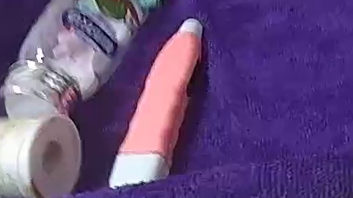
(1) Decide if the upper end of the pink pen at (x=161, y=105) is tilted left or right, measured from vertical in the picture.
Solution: Right
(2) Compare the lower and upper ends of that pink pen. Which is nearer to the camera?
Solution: Lower
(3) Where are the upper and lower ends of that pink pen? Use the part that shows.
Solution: (x=192, y=19) and (x=135, y=193)
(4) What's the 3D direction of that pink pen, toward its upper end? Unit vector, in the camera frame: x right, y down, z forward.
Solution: [0.20, -0.68, 0.70]
